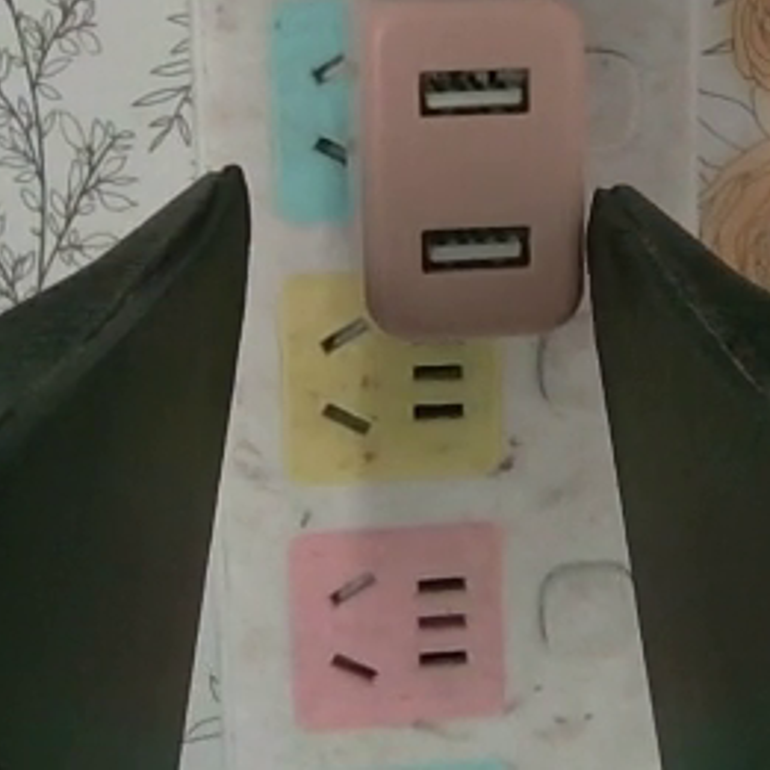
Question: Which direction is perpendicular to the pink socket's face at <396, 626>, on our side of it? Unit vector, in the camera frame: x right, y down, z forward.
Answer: (0.06, 0.37, -0.93)

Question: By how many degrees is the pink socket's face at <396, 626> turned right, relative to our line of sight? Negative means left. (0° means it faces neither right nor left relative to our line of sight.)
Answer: 5

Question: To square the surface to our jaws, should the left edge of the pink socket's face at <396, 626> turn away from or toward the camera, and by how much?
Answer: Turn it 6 degrees away from the camera.

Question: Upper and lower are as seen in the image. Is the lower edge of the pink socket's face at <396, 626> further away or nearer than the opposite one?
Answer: Further away.

